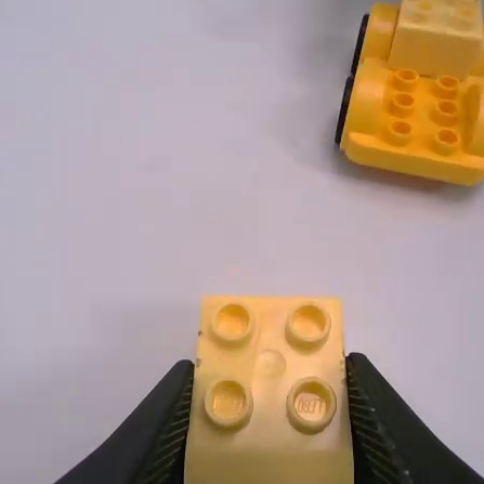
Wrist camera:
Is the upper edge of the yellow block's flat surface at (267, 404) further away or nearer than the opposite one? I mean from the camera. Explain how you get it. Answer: Normal (right, down, forward): [-0.07, -0.53, -0.84]
Result: further away
